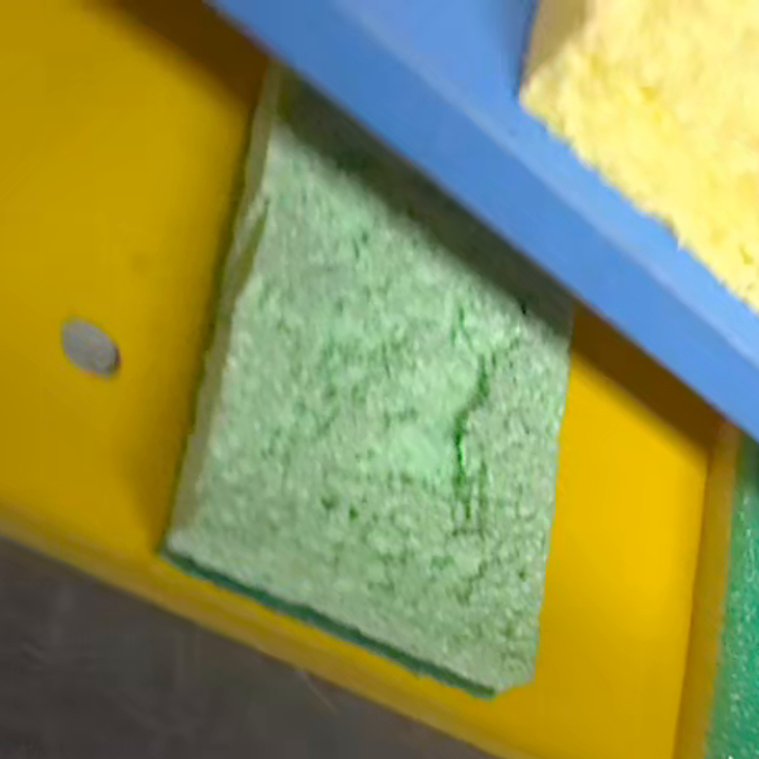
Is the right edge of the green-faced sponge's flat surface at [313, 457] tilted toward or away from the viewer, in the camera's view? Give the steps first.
Normal (right, down, forward): [0.43, -0.48, -0.77]
Result: away from the viewer
